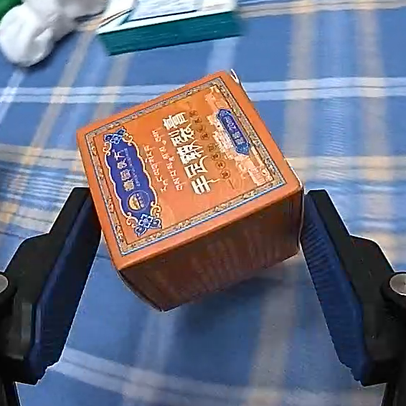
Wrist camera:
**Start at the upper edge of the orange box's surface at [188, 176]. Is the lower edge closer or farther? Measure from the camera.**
closer

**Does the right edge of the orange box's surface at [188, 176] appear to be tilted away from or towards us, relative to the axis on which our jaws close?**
towards

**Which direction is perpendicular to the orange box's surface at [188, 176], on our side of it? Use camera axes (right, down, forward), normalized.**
[-0.19, -0.41, -0.89]

